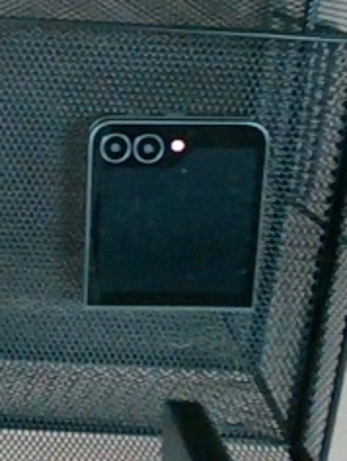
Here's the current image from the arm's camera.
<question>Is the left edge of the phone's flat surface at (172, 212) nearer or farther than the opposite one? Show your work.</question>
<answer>Normal (right, down, forward): (0.21, 0.31, -0.93)
Result: Nearer.</answer>
